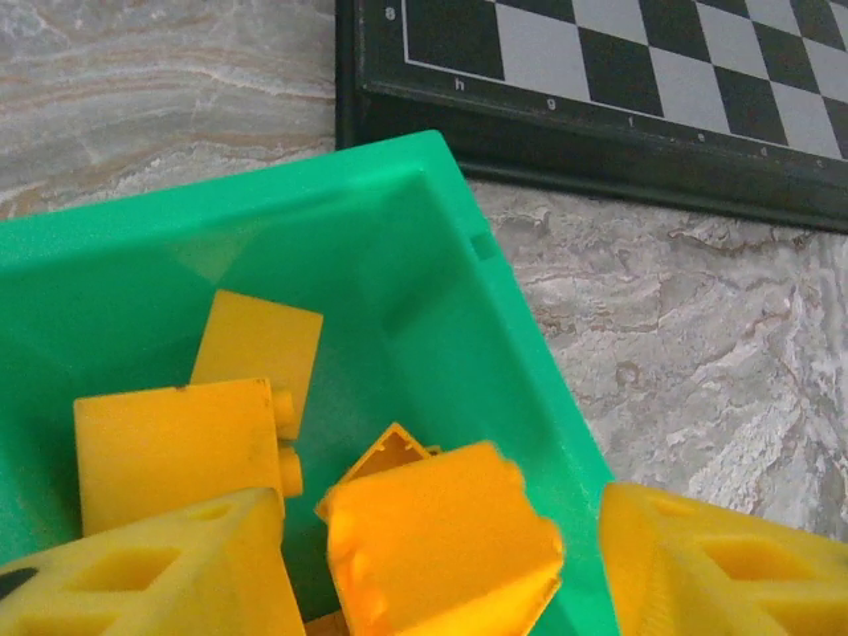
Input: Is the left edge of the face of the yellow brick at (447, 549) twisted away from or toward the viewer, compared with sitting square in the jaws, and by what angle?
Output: toward by 2 degrees
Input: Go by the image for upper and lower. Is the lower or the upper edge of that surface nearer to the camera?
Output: lower
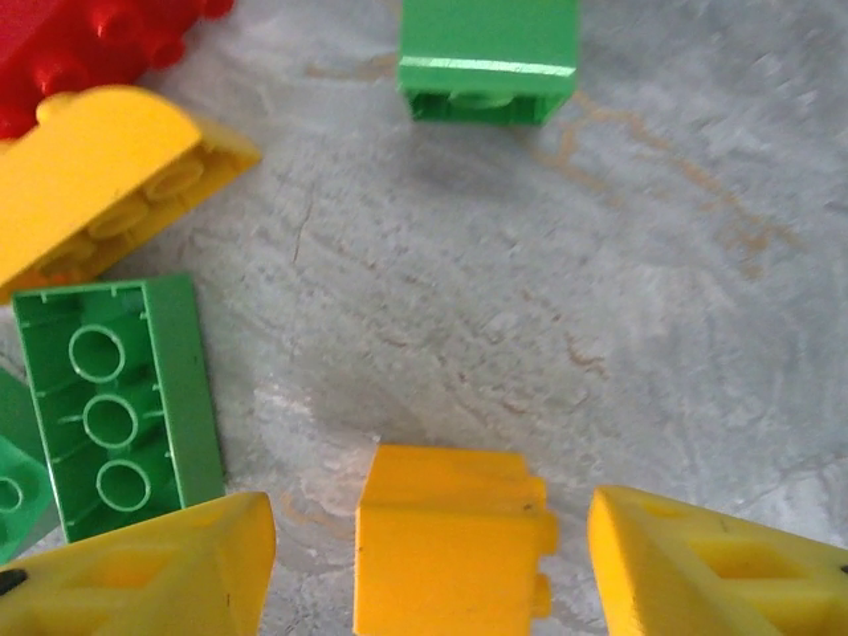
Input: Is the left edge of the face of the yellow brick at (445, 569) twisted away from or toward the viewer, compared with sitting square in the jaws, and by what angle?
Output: away by 3 degrees
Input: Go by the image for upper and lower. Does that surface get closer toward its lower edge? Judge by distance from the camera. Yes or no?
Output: no
